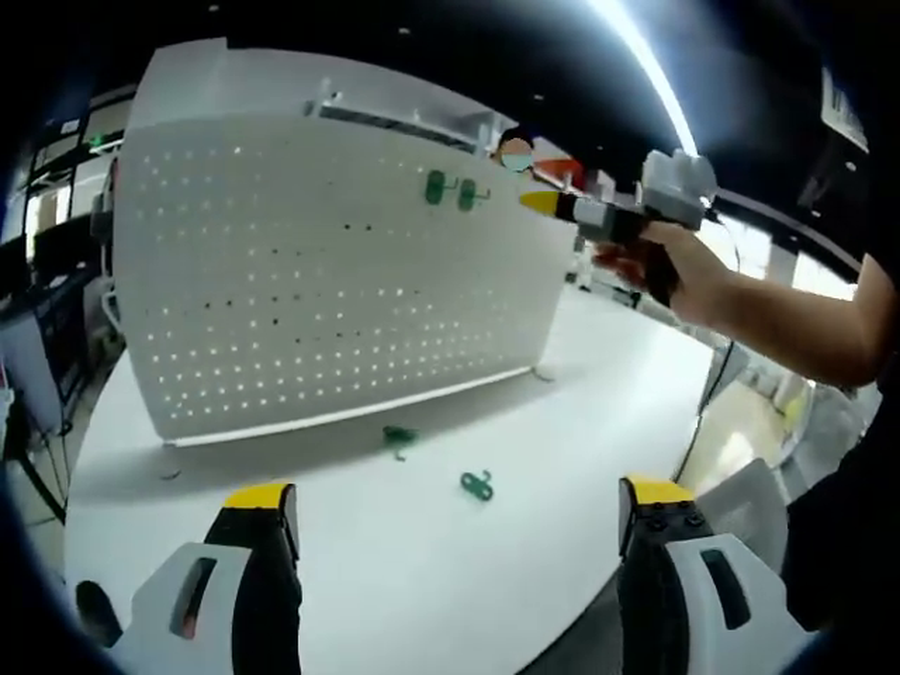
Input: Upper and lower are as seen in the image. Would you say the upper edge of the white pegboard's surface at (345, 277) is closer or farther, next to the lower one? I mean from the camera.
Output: Closer
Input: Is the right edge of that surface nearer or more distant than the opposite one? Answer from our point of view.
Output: More distant
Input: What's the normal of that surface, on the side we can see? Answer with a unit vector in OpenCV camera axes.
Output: x=0.58, y=0.41, z=-0.70
